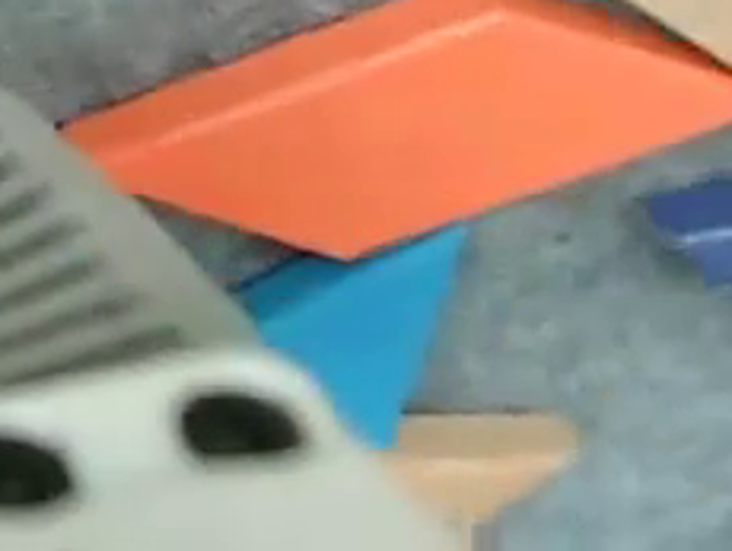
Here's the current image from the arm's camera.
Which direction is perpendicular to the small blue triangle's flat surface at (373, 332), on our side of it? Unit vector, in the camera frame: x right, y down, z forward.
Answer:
(0.27, 0.64, -0.72)
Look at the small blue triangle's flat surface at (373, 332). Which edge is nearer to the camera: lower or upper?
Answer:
the upper edge
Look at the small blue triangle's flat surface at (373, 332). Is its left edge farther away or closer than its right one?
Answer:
closer
